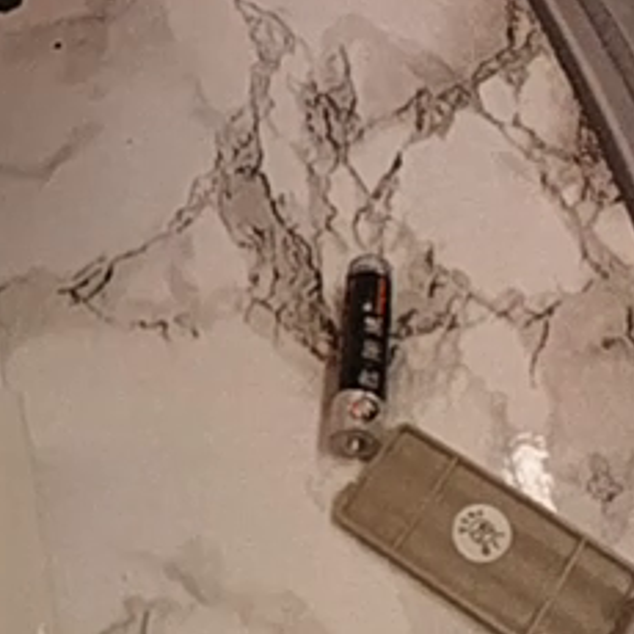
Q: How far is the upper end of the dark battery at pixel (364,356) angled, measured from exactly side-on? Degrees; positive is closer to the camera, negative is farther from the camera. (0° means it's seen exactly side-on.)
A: -33
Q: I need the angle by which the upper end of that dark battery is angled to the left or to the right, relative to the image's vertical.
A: To the right by 6 degrees.
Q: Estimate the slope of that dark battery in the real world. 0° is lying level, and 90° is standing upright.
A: 3 degrees.
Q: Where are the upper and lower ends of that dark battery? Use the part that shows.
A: (371,254) and (352,457)
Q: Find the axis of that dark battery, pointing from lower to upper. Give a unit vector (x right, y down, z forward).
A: [0.10, -0.82, 0.57]
